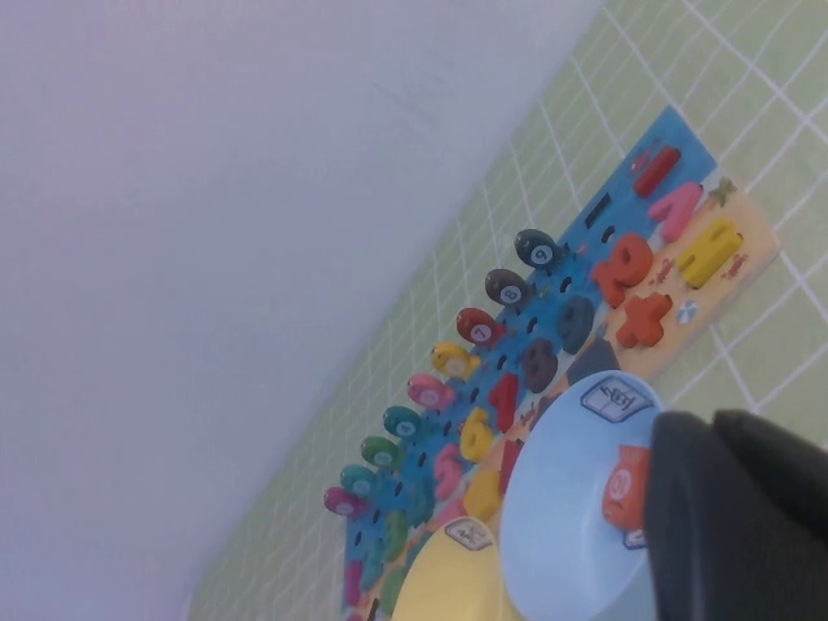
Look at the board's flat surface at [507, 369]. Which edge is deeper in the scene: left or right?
Left
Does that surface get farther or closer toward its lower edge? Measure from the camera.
Closer
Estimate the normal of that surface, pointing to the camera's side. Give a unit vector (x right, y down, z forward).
x=-0.88, y=-0.37, z=-0.31
